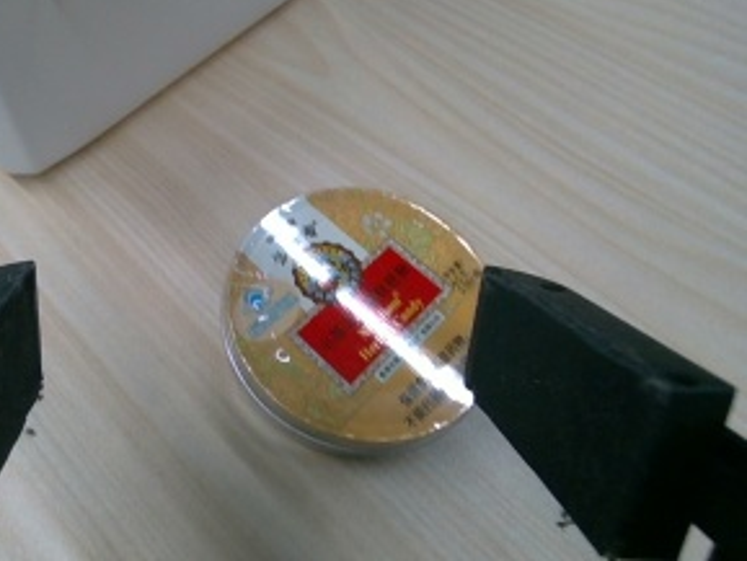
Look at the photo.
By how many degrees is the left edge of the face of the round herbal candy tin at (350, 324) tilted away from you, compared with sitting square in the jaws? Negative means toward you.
0
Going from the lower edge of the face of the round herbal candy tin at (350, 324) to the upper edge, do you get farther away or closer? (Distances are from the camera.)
Farther away
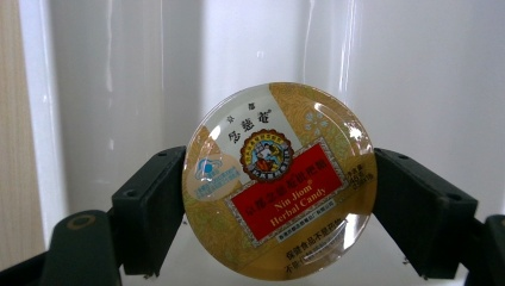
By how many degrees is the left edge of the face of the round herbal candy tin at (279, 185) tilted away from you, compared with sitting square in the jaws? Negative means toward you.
-3
